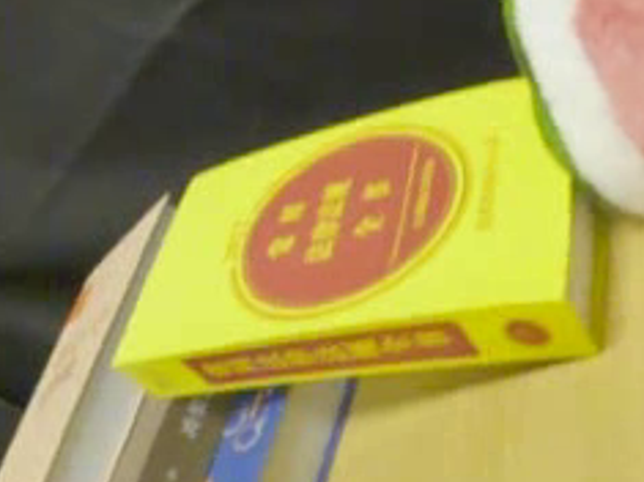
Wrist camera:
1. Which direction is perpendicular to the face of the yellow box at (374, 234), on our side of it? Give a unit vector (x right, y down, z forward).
x=-0.55, y=-0.62, z=-0.56
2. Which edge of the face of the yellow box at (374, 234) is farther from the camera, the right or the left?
left
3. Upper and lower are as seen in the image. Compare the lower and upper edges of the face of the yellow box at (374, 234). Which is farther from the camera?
upper
